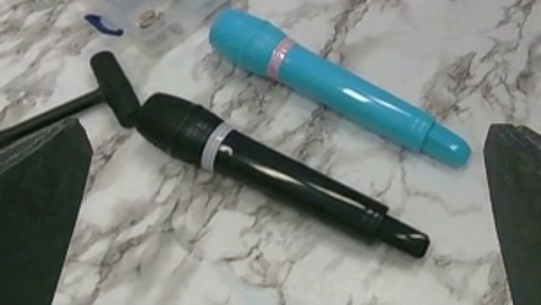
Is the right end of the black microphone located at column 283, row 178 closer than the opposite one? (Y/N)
Y
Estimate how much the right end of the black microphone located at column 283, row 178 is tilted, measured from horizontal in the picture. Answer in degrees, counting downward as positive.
26
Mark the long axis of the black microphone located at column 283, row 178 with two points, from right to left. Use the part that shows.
column 428, row 247 and column 141, row 109
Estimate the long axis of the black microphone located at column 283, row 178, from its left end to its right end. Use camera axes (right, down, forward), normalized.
(0.88, 0.42, -0.21)
